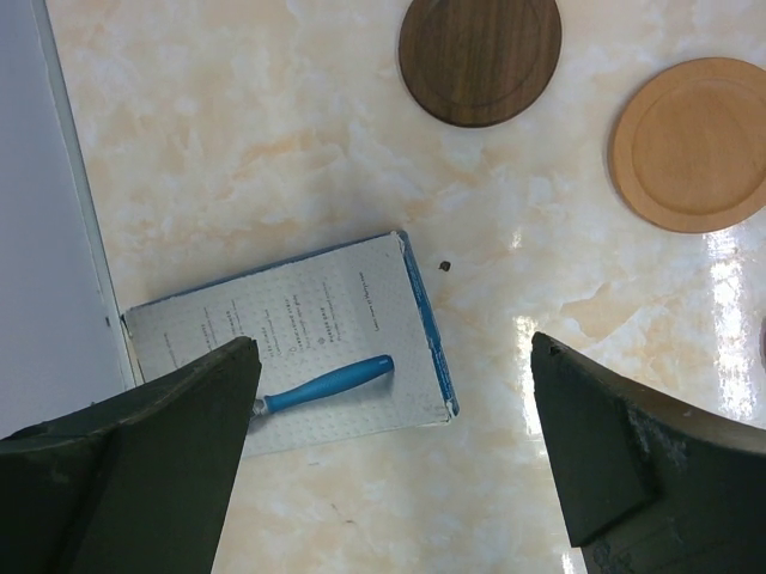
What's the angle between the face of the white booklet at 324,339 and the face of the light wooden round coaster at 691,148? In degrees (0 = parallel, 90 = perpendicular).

1°

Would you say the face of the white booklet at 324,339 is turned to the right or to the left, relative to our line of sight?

to the left

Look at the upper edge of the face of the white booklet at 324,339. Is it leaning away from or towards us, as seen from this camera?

towards us

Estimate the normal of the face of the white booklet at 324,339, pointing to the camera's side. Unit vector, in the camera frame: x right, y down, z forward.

[-0.20, 0.15, -0.97]

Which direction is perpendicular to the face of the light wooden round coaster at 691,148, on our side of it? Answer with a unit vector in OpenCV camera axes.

[-0.20, 0.14, -0.97]

